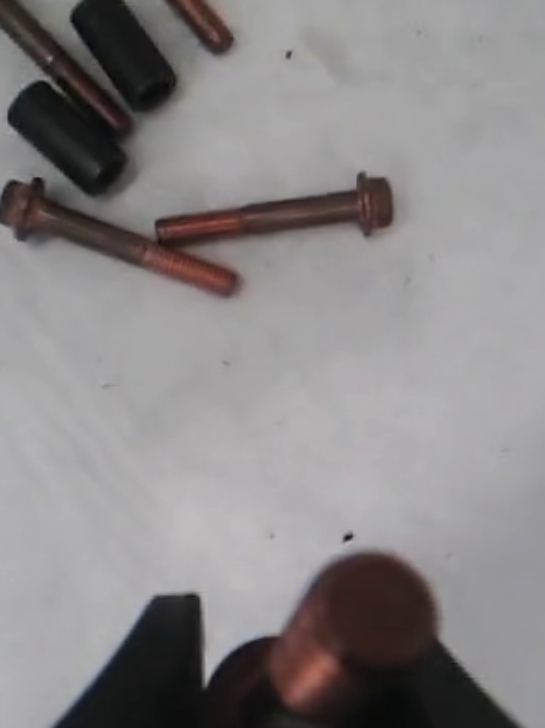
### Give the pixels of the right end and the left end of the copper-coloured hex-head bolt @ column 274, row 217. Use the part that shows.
column 393, row 202 and column 156, row 233

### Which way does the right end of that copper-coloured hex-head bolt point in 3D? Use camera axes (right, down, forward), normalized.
(0.99, -0.12, -0.02)

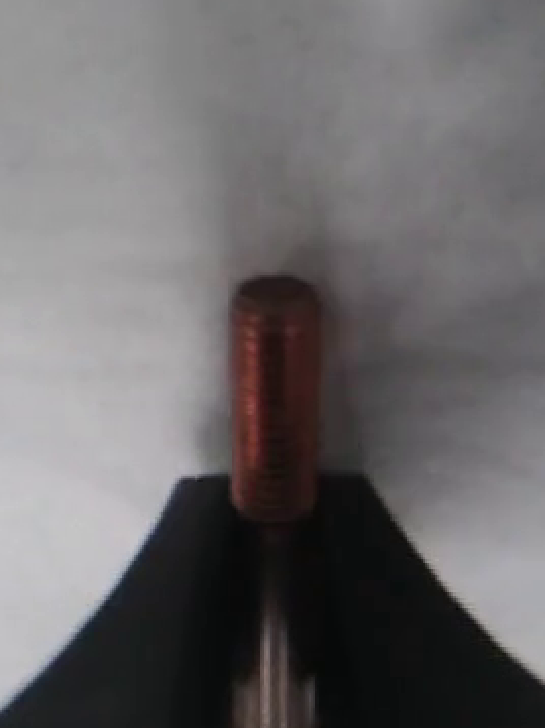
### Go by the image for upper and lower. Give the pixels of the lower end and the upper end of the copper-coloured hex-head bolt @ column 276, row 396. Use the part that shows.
column 278, row 521 and column 274, row 275

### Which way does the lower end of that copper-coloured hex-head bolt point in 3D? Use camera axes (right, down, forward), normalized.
(0.02, 0.88, 0.47)

